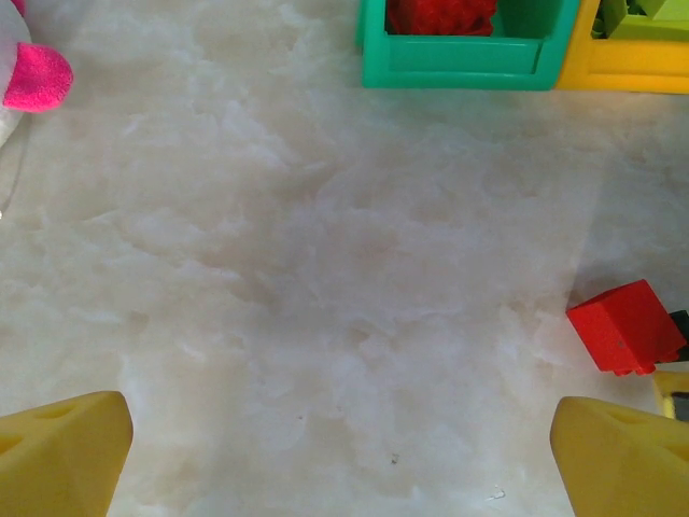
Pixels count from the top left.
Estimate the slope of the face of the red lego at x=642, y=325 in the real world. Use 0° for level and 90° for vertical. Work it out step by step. Normal (right, down, forward): [0.08, -0.30, -0.95]
Up: [0.09, -0.30, -0.95]
Result: 0°
